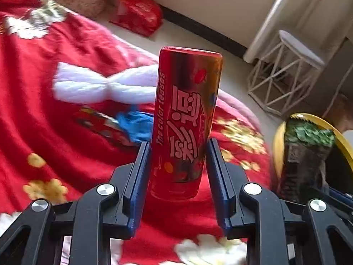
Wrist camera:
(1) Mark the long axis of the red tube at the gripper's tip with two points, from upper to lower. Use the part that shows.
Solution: column 193, row 48 and column 169, row 202
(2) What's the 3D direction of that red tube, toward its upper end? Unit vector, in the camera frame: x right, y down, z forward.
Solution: [0.14, -0.91, -0.39]
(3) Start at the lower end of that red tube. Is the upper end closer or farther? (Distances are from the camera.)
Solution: closer
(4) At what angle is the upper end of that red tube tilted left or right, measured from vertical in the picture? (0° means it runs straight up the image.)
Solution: 9° right
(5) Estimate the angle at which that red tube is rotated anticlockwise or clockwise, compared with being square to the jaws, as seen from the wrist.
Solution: 7° clockwise
